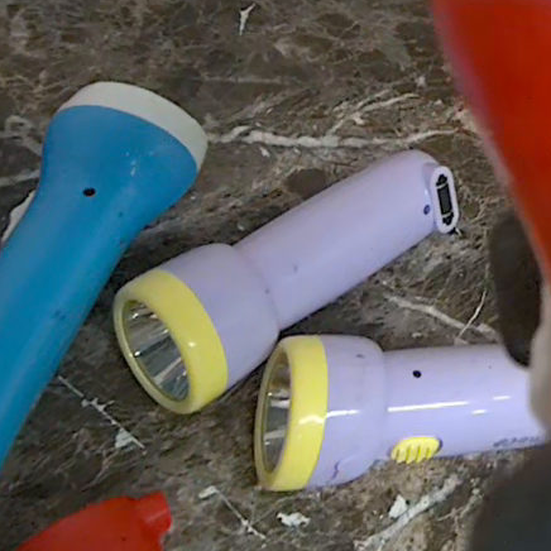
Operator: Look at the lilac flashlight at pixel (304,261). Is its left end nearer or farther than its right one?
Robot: Nearer.
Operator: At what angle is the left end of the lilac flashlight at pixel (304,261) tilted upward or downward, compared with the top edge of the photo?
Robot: Downward by 33 degrees.
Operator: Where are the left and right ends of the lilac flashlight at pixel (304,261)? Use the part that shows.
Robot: (133,372) and (447,167)
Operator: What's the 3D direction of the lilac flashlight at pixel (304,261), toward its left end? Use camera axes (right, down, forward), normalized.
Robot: [-0.74, 0.46, -0.48]
